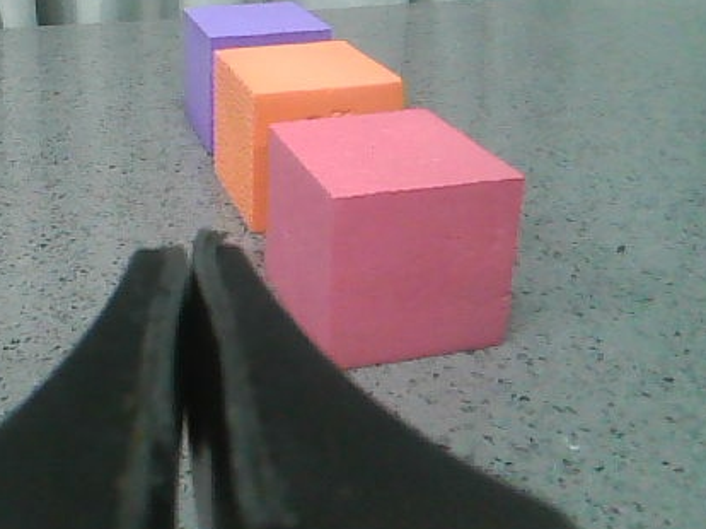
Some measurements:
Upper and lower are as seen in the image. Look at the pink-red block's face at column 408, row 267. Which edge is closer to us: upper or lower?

upper

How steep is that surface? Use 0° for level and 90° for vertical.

90 degrees

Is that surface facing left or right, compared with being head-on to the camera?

right

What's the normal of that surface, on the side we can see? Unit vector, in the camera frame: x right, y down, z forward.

(0.36, 0.49, -0.79)

